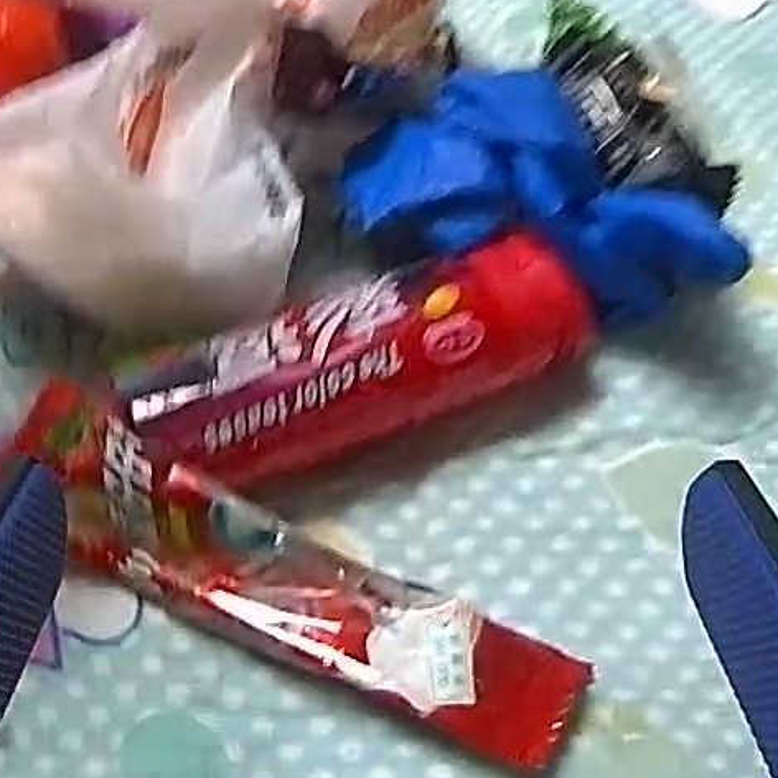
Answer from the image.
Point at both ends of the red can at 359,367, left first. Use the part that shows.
135,446 and 581,283
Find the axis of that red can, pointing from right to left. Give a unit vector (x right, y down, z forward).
[-0.89, 0.34, -0.30]
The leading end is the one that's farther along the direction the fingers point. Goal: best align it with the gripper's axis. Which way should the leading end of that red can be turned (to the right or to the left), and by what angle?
Turn it left by 66°
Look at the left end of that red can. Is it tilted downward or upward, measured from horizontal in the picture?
Down
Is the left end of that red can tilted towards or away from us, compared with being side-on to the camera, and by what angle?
Towards by 18°
